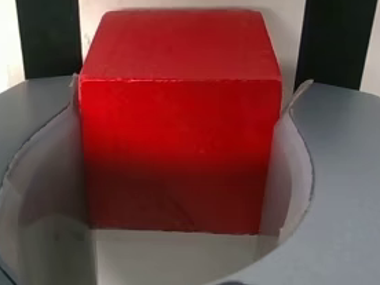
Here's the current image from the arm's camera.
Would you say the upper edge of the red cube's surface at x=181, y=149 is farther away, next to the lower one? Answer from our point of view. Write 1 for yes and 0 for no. 0
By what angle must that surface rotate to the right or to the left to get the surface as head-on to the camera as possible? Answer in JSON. {"turn": "right", "degrees": 1}
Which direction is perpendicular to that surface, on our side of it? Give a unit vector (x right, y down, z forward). x=0.00, y=0.38, z=-0.92
